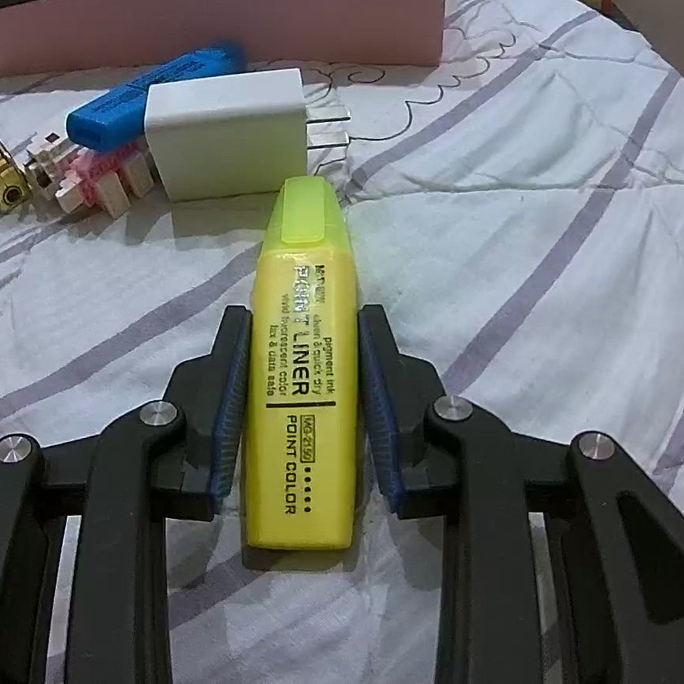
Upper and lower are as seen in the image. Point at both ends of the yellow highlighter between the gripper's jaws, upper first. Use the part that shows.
(305,176) and (302,550)
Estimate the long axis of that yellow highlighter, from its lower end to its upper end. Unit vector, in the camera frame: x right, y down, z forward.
(-0.04, -0.90, 0.44)
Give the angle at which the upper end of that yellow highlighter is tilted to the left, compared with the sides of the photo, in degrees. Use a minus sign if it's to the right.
-1
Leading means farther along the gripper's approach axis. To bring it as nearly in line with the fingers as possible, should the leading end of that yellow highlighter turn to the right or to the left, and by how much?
Turn it 1 degree left
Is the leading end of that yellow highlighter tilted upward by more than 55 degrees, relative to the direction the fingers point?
No
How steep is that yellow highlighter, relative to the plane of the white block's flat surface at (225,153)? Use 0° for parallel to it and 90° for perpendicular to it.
83 degrees
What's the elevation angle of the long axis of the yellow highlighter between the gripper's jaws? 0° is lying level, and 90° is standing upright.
4 degrees
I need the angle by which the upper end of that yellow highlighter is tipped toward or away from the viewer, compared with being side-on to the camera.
28 degrees away
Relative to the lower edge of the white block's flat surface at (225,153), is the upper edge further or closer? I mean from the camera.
Closer
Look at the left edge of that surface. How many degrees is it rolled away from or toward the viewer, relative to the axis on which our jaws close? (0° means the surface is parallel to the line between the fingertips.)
5 degrees toward
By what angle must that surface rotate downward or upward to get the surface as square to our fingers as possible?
Turn it 30 degrees up
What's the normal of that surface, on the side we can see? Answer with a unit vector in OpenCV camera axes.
(0.15, 0.87, -0.46)
